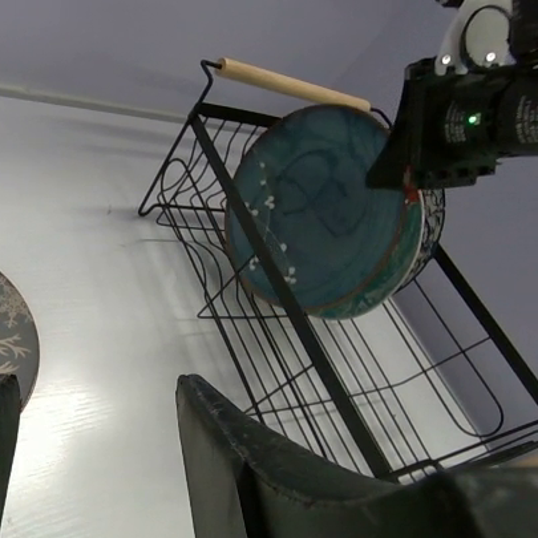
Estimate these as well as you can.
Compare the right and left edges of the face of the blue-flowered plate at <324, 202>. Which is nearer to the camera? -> The right edge
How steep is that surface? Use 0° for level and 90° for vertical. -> 86 degrees
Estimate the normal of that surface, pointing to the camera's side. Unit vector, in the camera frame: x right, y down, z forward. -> (-0.58, 0.01, -0.82)
